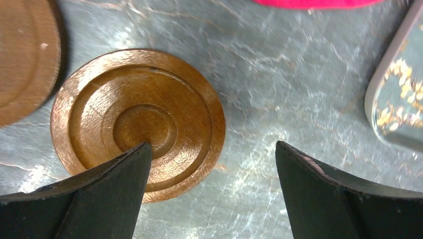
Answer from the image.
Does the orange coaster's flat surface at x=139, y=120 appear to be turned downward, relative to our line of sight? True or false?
True
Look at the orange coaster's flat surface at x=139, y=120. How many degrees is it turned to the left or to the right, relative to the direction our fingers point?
To the right by 14 deg
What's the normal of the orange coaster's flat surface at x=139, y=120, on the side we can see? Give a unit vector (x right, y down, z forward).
(0.20, 0.32, -0.93)
